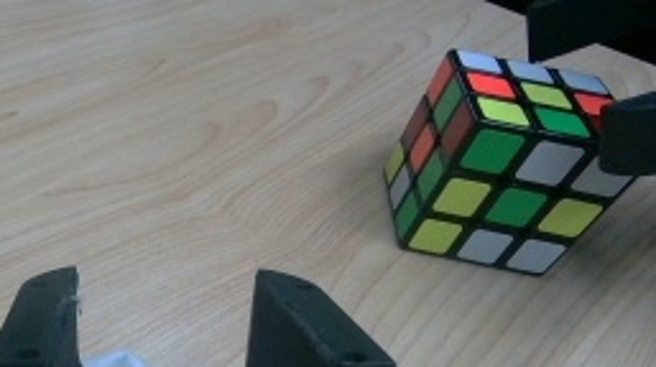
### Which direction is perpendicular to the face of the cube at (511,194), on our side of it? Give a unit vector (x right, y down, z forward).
x=0.06, y=0.56, z=-0.83

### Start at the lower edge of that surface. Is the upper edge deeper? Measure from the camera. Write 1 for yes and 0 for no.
0

